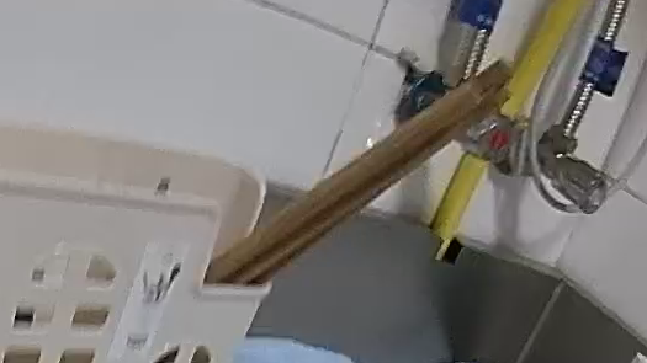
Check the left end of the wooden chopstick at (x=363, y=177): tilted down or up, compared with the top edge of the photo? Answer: Down.
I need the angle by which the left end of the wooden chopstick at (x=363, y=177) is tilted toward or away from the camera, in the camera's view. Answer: 17° away from the camera.
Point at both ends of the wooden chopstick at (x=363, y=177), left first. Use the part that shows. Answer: (x=215, y=290) and (x=510, y=70)
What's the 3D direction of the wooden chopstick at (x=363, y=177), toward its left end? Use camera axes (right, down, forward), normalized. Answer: [-0.74, 0.59, 0.32]
